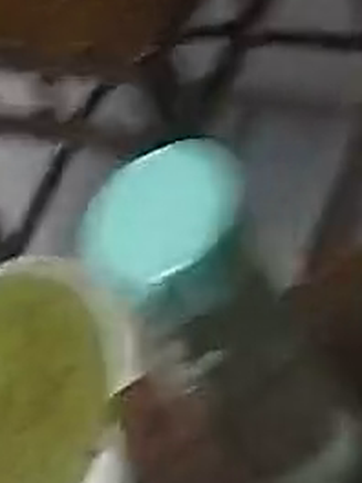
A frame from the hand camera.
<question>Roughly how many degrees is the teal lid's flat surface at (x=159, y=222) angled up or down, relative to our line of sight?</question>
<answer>36° up</answer>
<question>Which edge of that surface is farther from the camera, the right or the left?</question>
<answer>left</answer>
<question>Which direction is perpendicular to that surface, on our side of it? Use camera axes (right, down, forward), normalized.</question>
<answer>x=-0.35, y=-0.54, z=-0.77</answer>
